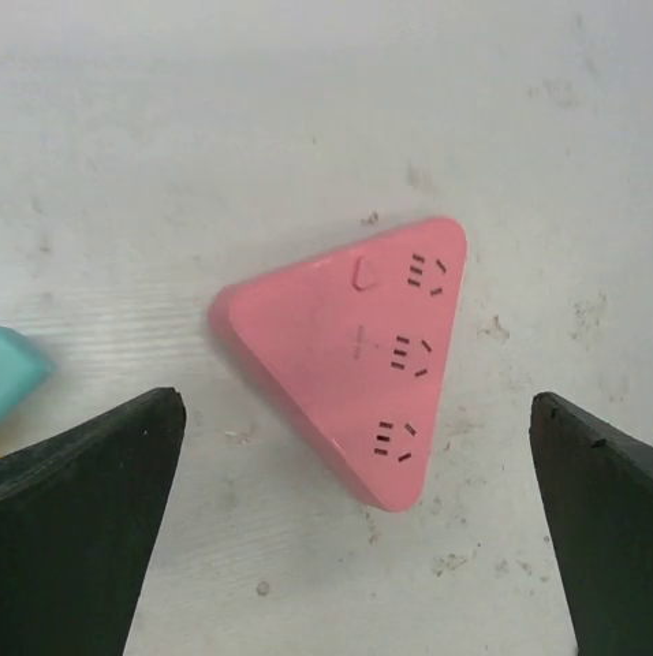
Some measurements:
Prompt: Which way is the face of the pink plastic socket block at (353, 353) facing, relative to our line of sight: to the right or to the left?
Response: right

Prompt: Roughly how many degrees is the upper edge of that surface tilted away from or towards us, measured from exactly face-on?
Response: 0 deg

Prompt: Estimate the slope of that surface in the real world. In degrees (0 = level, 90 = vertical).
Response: 11 deg

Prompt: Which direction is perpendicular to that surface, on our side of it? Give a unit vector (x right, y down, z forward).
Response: (0.44, -0.04, -0.90)

